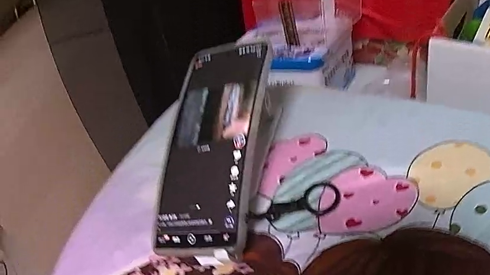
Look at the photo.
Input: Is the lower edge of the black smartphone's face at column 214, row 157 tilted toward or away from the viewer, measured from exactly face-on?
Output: Toward.
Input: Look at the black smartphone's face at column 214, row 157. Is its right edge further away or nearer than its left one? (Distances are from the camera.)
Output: Nearer.
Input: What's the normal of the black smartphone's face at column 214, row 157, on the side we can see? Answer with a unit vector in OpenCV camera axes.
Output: [-0.41, -0.46, -0.78]
